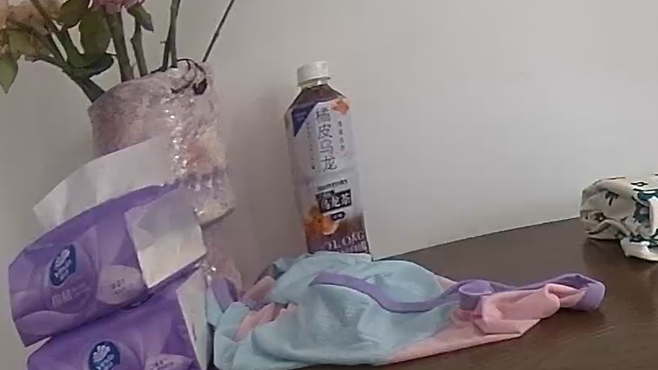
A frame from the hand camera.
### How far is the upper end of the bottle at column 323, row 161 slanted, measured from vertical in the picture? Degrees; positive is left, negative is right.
8

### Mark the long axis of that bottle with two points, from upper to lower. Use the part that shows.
column 311, row 62 and column 339, row 259

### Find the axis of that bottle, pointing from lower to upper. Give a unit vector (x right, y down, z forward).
(-0.20, -0.98, -0.03)

